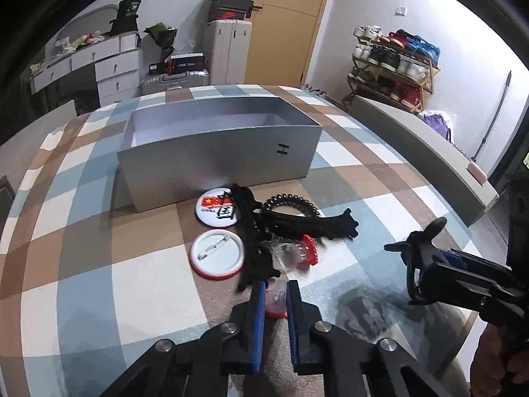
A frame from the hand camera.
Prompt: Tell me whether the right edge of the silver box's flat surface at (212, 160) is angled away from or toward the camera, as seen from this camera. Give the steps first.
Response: Normal (right, down, forward): [0.40, 0.65, -0.64]
Result: away

